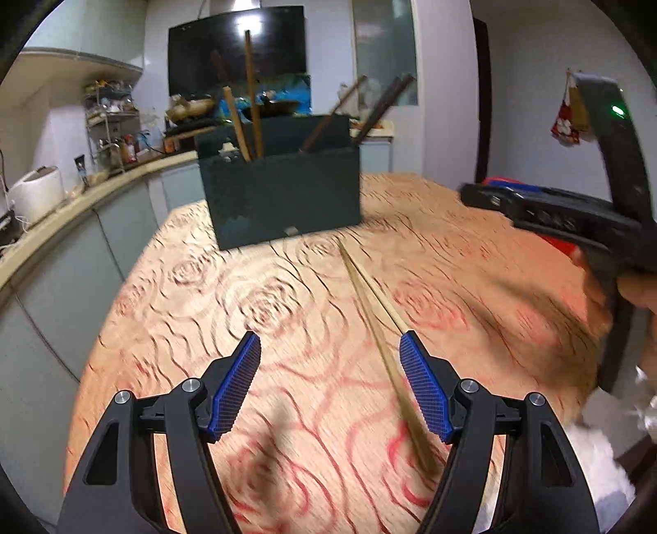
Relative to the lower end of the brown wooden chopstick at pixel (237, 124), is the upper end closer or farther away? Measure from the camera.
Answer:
Closer.
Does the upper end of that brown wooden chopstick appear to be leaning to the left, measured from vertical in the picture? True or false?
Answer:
True.
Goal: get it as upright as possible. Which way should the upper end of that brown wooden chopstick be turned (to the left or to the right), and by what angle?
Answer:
Turn it right by 9°.
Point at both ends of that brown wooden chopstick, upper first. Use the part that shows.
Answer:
(226, 86) and (248, 162)
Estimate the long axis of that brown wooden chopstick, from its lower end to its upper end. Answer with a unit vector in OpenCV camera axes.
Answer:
[-0.08, -0.59, -0.80]
